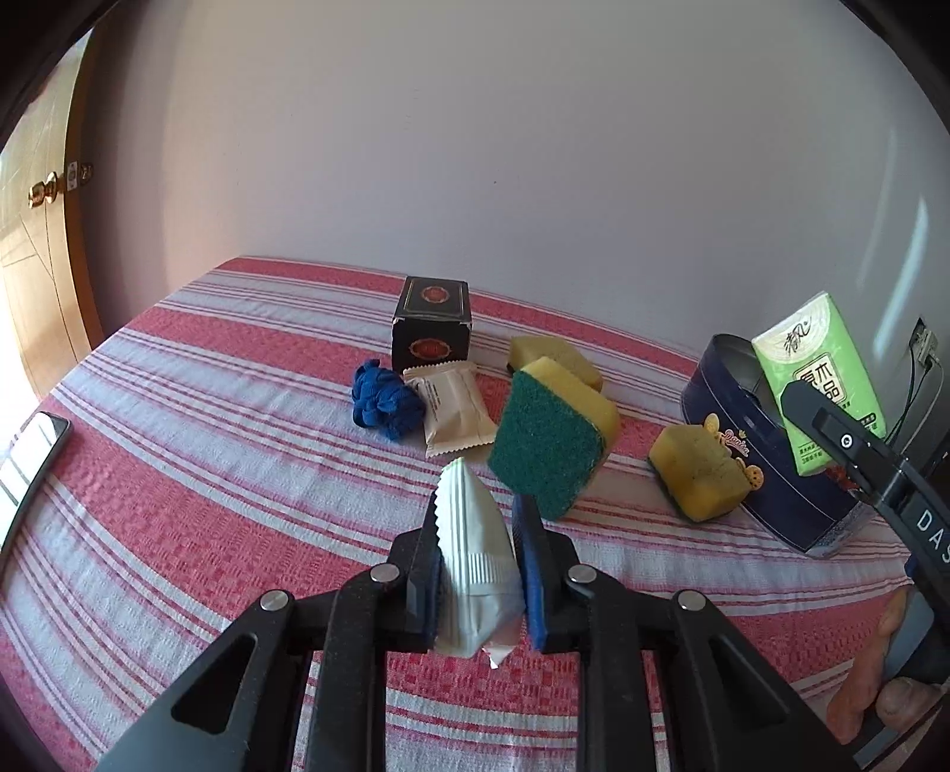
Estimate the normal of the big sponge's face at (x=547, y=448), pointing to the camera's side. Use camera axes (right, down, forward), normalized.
(-0.68, 0.27, -0.68)
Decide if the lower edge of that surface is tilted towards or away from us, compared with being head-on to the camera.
Away.
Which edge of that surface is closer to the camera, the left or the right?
Right.
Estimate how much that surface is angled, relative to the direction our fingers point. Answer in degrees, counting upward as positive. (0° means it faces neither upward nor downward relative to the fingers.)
-10
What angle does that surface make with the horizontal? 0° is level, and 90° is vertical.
87 degrees.
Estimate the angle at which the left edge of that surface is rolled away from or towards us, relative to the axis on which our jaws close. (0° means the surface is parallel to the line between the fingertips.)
Away by 43 degrees.
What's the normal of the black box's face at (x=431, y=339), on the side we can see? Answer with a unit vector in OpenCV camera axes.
(0.09, 0.52, -0.85)
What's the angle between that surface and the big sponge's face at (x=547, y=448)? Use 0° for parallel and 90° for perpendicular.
49 degrees.
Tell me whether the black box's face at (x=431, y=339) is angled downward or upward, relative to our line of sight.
Down.
